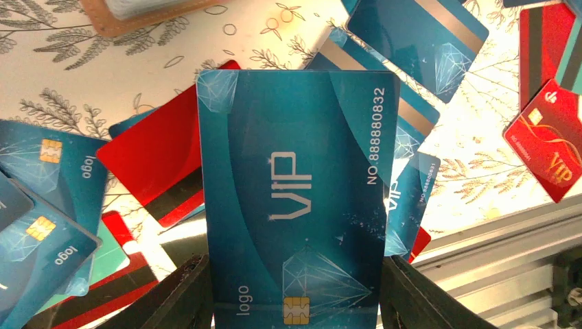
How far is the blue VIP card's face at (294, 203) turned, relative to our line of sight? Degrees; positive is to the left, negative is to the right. -1
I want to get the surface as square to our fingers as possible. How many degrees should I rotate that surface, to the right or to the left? Turn it 1 degree left
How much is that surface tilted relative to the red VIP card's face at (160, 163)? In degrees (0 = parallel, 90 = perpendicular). 14 degrees
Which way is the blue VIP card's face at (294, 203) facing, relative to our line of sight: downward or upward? Down
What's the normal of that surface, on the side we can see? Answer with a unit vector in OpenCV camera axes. (0.00, 0.26, -0.97)
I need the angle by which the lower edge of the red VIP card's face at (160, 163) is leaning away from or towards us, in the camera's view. 11 degrees away
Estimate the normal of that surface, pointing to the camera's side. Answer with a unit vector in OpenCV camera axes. (0.24, 0.19, -0.95)
